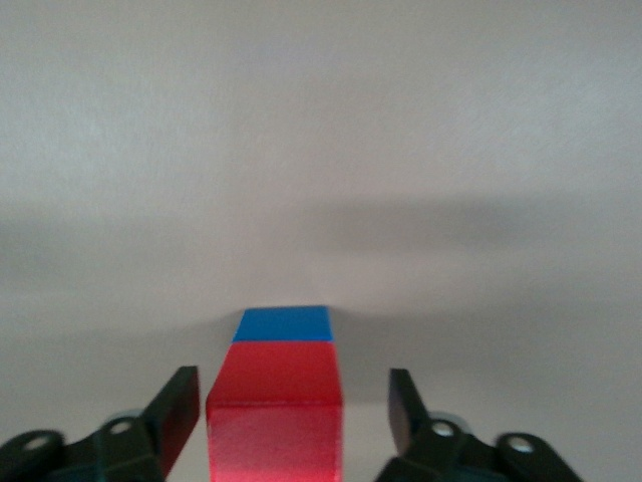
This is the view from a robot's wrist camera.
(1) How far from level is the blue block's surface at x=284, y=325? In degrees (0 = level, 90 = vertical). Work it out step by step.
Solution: Normal (right, down, forward): [-0.01, -0.98, -0.20]
Up: [0.04, 0.18, -0.98]
Result: 89 degrees
